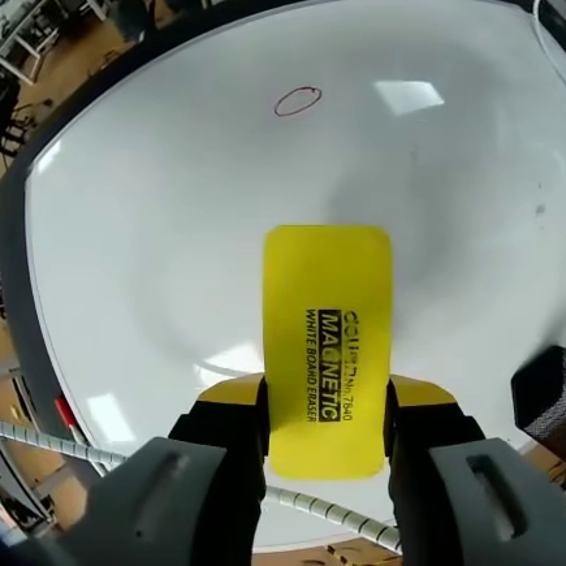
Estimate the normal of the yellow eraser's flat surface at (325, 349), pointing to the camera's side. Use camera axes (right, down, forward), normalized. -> [-0.13, -0.12, -0.98]
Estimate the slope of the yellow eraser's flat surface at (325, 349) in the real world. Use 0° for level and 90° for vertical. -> 8 deg.
